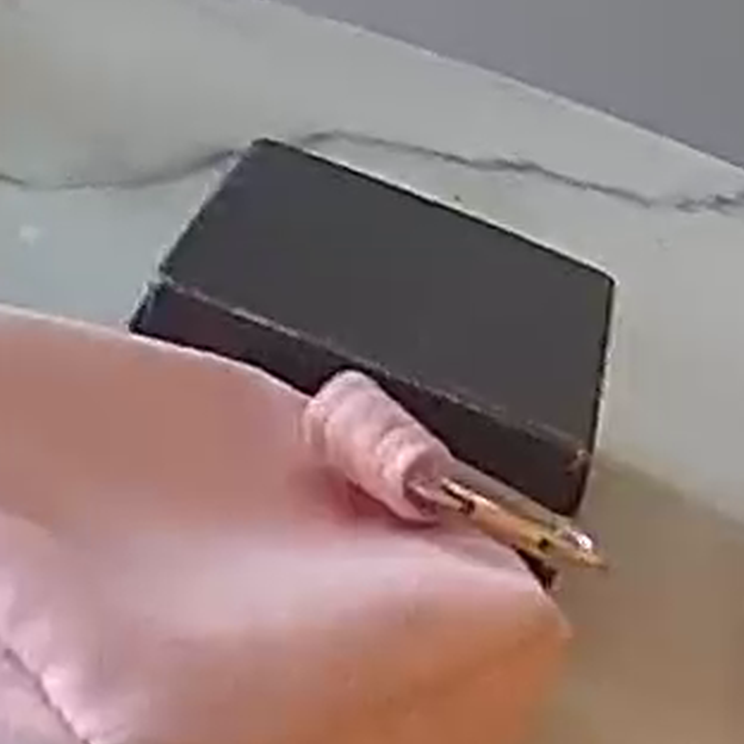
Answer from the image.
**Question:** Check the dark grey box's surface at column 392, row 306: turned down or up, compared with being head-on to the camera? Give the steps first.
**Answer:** Normal (right, down, forward): x=0.30, y=-0.84, z=-0.46
Result: up

